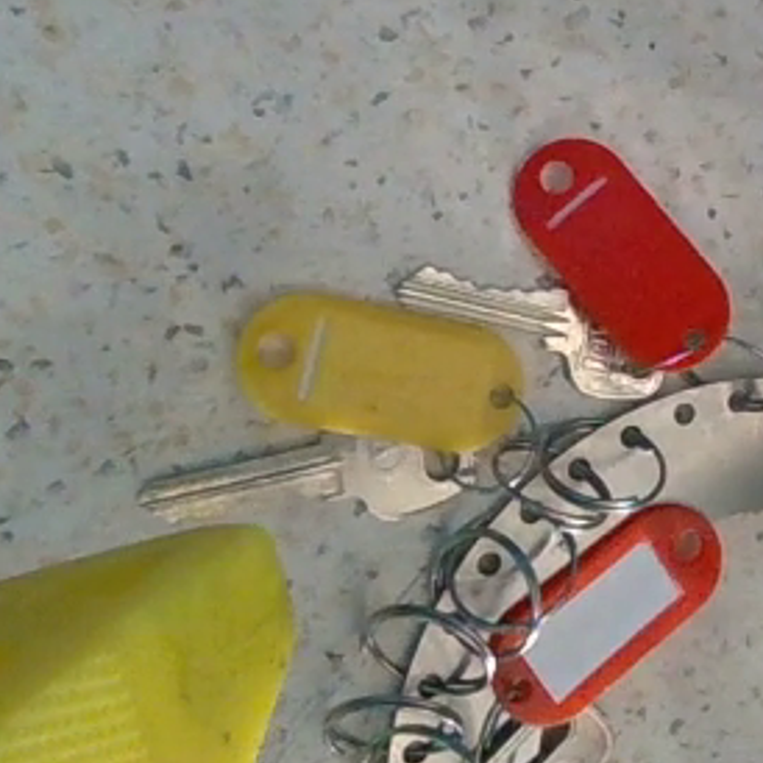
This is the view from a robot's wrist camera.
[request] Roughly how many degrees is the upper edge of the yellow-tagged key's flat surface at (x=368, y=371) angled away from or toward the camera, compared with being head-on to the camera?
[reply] toward by 5 degrees
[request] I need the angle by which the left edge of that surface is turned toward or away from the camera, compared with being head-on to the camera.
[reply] toward by 6 degrees
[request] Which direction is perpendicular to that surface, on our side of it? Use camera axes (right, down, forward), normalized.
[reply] x=0.12, y=0.10, z=-0.99
